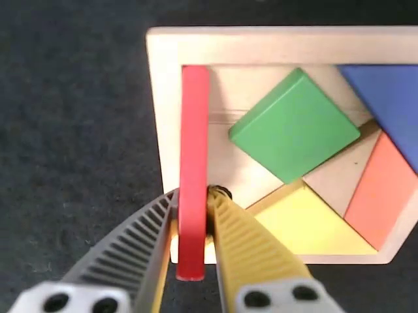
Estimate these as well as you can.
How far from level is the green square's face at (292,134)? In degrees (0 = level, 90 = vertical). 3 degrees.
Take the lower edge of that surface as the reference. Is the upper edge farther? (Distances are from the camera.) Nope.
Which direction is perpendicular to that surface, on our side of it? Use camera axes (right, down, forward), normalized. (-0.03, 0.62, -0.79)
